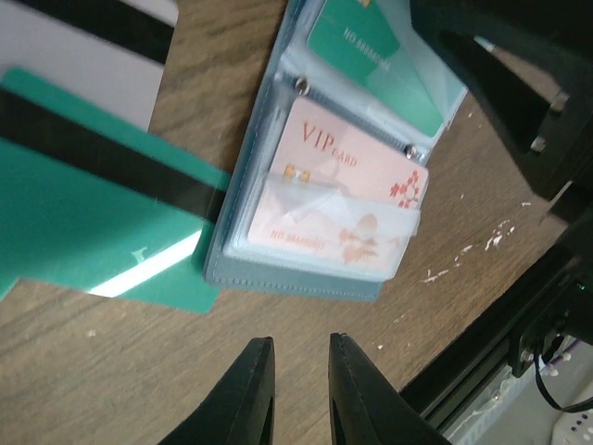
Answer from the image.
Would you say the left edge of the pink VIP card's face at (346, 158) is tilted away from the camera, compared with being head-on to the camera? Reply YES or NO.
NO

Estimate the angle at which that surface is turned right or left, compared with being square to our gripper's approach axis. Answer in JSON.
{"direction": "right", "degrees": 34}

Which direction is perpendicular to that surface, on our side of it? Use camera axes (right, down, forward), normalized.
x=0.55, y=0.26, z=-0.79

